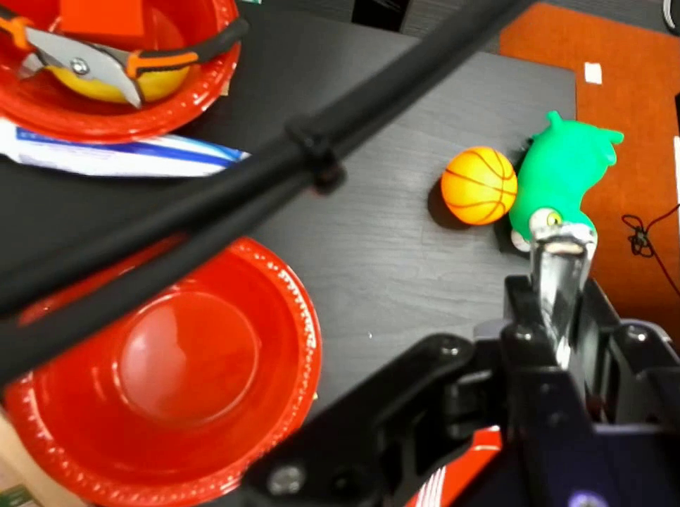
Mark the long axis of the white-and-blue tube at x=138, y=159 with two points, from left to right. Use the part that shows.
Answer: x=0, y=156 and x=249, y=161
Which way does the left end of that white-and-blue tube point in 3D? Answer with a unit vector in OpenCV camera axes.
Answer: (-1.00, 0.02, 0.00)
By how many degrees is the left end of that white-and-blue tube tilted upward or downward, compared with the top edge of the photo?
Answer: 1 degree up
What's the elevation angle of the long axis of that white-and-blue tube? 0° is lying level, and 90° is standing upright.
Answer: 6 degrees
